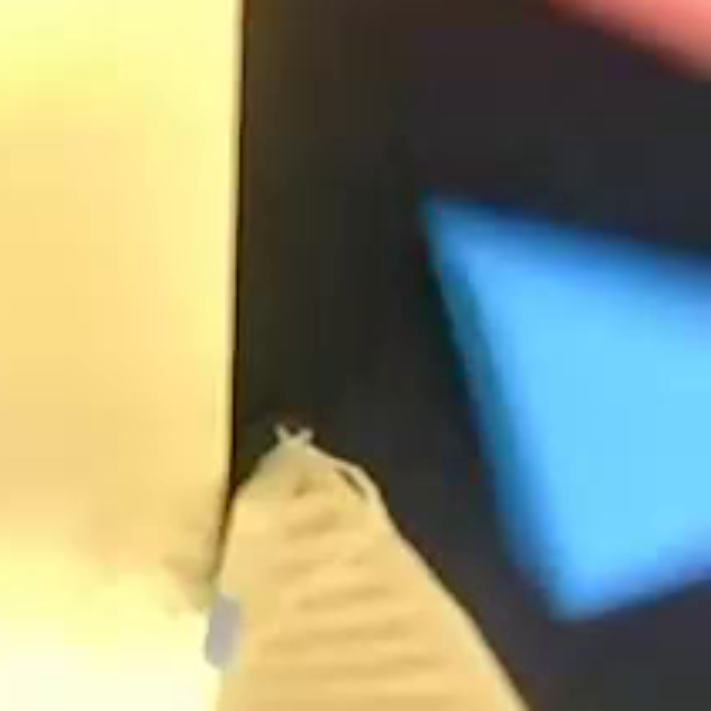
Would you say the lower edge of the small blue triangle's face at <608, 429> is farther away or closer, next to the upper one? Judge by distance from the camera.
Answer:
Farther away
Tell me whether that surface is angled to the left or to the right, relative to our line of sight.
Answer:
Right
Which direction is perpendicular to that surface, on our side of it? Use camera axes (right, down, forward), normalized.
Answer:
x=0.38, y=0.54, z=-0.75
